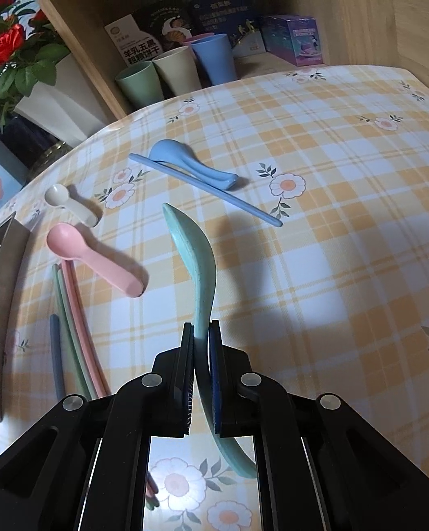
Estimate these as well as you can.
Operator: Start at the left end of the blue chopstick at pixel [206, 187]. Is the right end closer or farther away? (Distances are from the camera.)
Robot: Closer.
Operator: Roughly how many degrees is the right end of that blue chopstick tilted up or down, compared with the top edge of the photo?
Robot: 25 deg down.
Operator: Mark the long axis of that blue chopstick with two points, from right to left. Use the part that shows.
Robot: [282, 225] and [129, 155]
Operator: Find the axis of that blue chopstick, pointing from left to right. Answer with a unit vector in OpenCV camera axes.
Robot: x=0.70, y=0.51, z=-0.50
